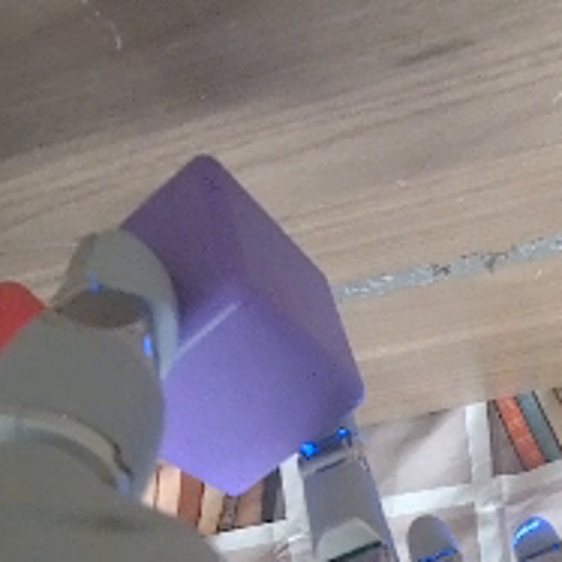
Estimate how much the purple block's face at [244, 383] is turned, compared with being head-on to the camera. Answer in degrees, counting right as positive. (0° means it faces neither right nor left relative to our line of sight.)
8

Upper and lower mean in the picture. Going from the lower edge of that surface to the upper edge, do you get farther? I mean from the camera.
No.

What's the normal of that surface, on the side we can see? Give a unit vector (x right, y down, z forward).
[0.14, 0.51, -0.85]

